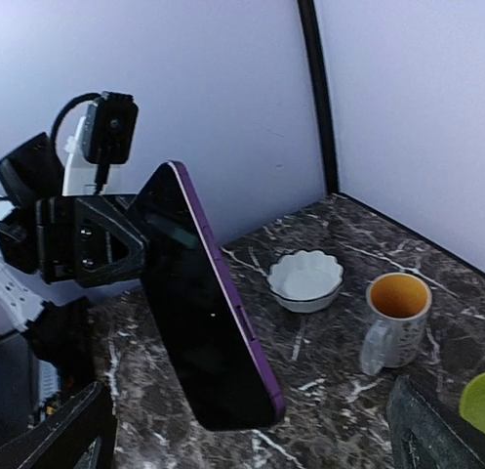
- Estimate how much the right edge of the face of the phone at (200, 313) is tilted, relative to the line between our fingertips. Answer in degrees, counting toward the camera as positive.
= 40
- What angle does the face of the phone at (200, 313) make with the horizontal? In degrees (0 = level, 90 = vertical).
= 62 deg.
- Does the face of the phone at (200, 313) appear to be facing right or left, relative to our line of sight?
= Left.
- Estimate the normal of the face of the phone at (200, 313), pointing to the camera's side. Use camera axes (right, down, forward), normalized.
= [-0.67, 0.08, -0.74]
